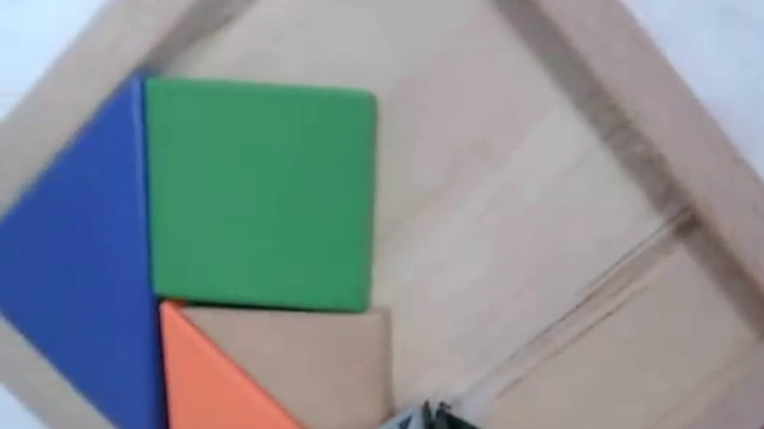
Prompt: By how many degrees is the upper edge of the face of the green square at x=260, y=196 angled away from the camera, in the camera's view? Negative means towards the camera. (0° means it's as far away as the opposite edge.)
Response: -3

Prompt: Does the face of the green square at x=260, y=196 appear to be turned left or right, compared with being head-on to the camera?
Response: Left.

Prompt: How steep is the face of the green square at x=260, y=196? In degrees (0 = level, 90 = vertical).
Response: 1°.

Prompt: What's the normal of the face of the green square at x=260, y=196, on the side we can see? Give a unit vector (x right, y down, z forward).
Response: [-0.16, 0.07, -0.98]

